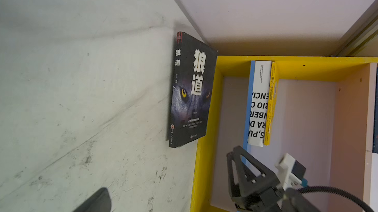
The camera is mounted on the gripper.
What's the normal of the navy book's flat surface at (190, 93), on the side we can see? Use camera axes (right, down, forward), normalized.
(0.84, 0.14, -0.53)
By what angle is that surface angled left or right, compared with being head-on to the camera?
Right by 58 degrees
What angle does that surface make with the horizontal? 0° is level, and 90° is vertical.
8 degrees
